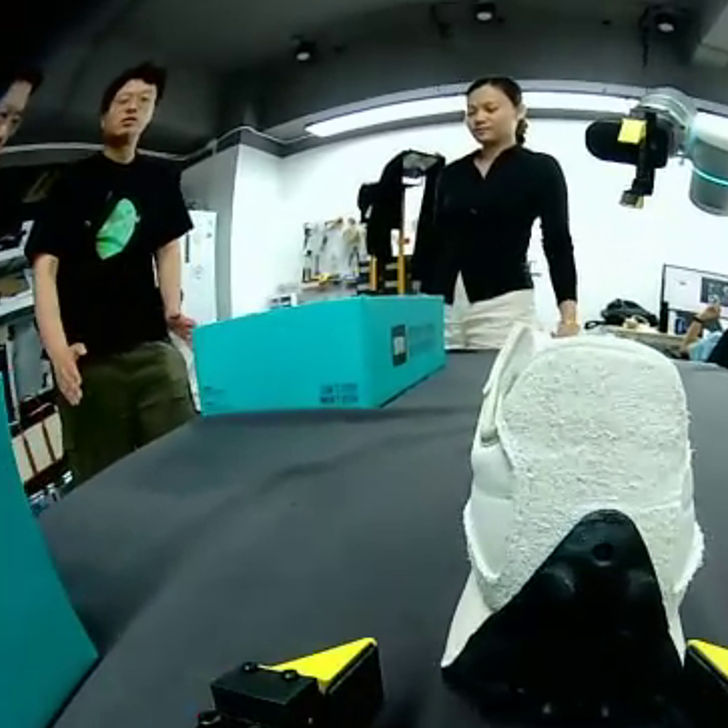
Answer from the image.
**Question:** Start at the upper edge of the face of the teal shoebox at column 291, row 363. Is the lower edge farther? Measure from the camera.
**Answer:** yes

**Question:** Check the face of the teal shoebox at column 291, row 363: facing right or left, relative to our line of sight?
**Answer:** left

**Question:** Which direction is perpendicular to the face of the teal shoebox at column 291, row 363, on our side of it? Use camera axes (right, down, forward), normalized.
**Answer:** [-0.43, 0.15, -0.89]

